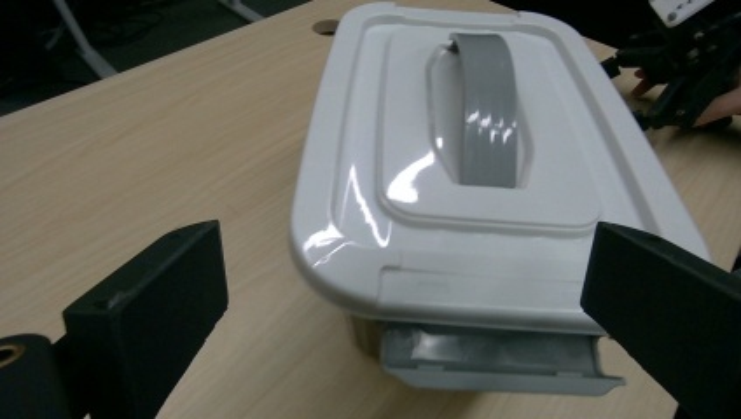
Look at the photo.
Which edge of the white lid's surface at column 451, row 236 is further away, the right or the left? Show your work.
Normal (right, down, forward): x=0.07, y=-0.63, z=-0.77
Result: right
